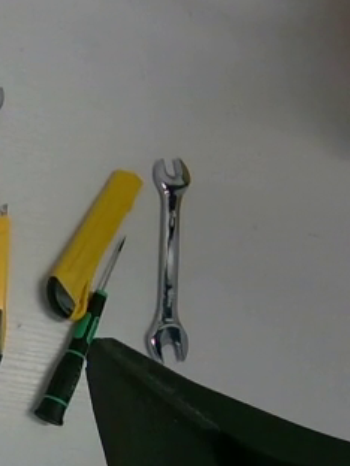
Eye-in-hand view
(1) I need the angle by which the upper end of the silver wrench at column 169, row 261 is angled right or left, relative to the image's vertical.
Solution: Right by 2 deg
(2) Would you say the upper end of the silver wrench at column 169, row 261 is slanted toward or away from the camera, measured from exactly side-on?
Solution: Away from the camera
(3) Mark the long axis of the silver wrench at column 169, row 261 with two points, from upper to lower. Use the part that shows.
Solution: column 173, row 159 and column 164, row 362
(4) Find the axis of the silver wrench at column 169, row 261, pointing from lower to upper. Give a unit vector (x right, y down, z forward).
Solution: (0.02, -0.95, 0.32)
